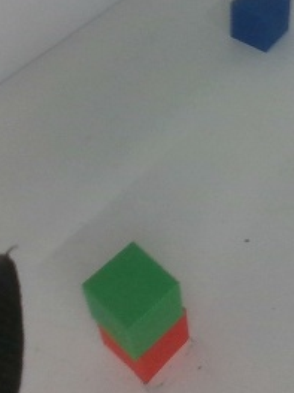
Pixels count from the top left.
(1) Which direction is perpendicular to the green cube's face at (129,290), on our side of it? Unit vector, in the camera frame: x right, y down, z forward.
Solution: (-0.11, -0.60, -0.79)
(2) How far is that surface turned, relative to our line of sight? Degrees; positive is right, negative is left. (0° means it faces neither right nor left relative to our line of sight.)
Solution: -9
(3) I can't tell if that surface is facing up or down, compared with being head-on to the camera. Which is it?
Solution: up
